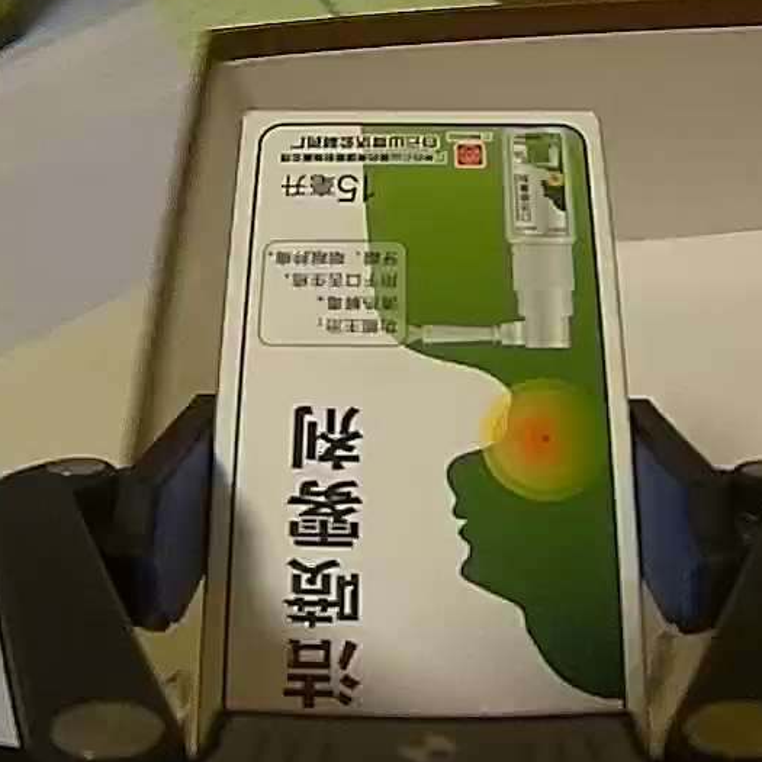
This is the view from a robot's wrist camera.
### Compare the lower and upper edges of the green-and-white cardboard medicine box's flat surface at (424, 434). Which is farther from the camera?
The upper edge.

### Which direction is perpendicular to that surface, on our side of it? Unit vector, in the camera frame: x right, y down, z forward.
x=-0.02, y=-0.36, z=-0.93

